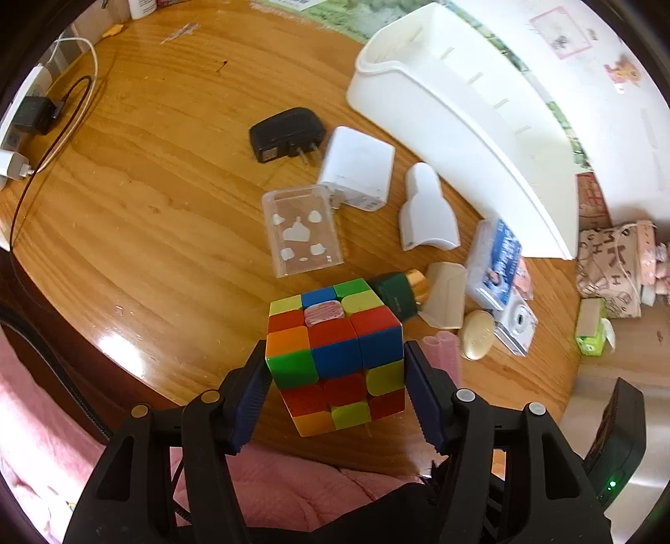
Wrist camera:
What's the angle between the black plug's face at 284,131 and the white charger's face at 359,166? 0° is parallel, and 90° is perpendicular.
2°.
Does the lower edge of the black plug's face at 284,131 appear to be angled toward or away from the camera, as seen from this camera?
Toward.
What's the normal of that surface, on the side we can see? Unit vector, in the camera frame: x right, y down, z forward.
[0.25, -0.07, -0.96]
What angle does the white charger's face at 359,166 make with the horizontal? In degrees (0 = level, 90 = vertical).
1°.
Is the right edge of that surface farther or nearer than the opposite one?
Farther.
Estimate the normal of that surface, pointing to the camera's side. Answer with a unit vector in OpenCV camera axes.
[0.28, -0.06, -0.96]
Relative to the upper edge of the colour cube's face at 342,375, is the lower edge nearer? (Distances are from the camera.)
No.
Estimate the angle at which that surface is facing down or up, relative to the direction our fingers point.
3° down.
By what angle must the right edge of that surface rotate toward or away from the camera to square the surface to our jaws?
Turn it 9° toward the camera.
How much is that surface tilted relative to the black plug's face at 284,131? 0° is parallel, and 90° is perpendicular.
21°.
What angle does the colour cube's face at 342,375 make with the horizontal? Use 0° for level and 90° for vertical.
21°.
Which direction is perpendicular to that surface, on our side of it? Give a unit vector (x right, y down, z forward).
[0.16, 0.28, -0.95]
